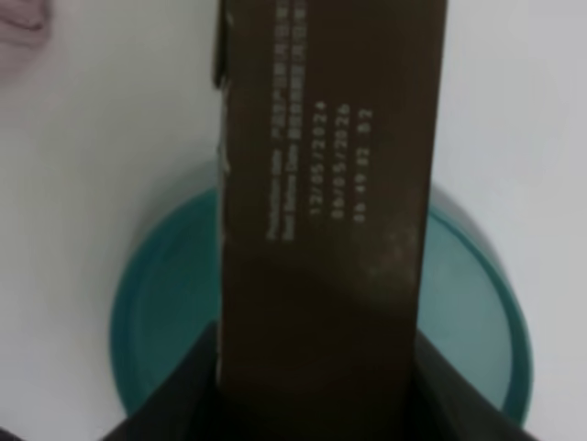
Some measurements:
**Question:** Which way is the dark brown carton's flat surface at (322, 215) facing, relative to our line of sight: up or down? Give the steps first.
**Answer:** Normal (right, down, forward): [0.03, 0.15, -0.99]
Result: down

